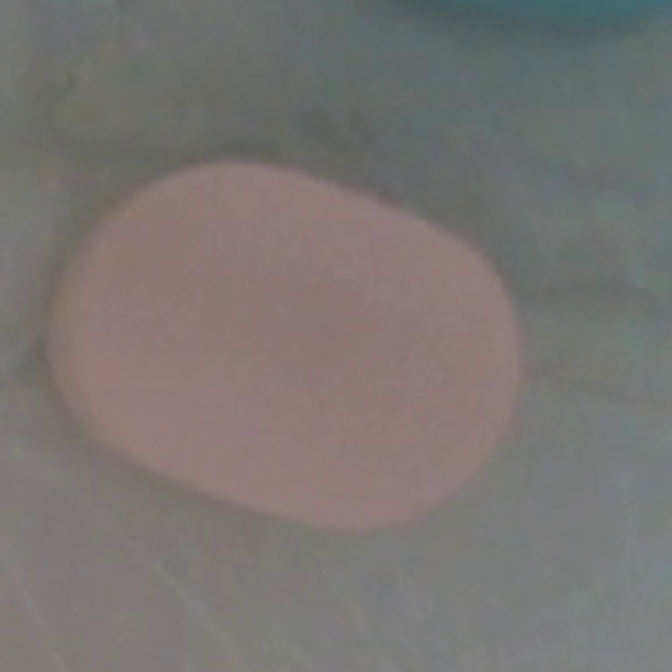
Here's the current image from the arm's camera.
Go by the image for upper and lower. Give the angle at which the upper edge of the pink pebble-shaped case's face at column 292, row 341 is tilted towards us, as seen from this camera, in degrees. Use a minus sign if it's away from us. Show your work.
Normal (right, down, forward): (0.34, 0.03, -0.94)
Result: 2

